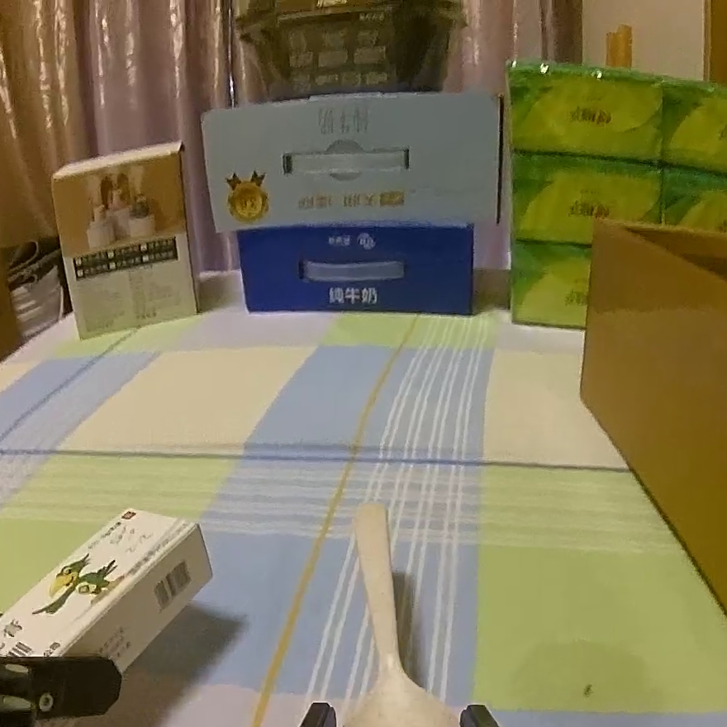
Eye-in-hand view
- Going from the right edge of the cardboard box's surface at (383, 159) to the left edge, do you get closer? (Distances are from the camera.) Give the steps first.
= Normal (right, down, forward): x=-0.20, y=0.38, z=-0.90
Result: no
